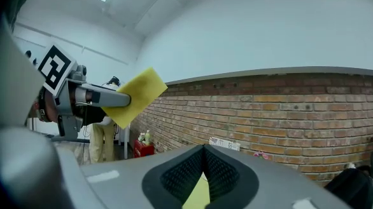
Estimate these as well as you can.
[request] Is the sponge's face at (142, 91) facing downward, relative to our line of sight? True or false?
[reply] False.
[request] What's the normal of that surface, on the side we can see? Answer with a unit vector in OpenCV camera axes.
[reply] x=0.46, y=-0.08, z=-0.88
